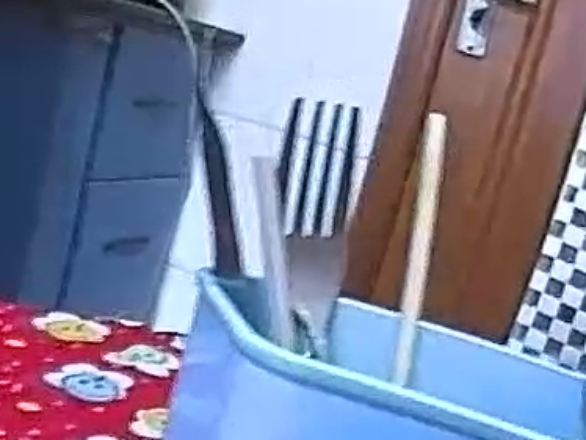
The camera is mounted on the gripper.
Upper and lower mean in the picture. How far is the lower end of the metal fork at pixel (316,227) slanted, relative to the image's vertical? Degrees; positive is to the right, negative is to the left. -3
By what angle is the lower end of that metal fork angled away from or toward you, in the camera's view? 2° toward
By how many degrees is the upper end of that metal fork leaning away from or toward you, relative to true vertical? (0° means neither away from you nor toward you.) 10° away
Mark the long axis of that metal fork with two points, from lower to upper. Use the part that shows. (306,355) and (321,100)
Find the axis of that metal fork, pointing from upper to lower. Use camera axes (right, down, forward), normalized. [-0.08, 1.00, -0.04]
